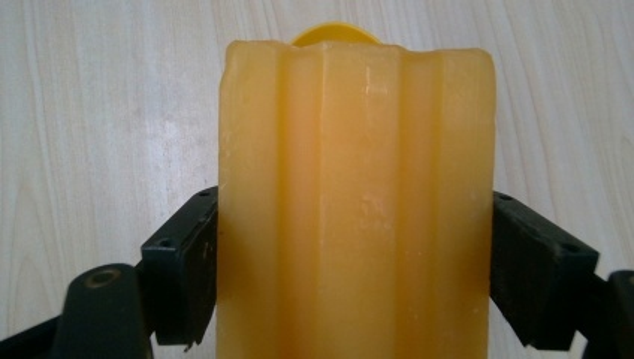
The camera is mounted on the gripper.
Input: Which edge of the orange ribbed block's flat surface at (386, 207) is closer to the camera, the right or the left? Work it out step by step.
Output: Normal (right, down, forward): x=0.07, y=-0.01, z=-1.00
Result: Left
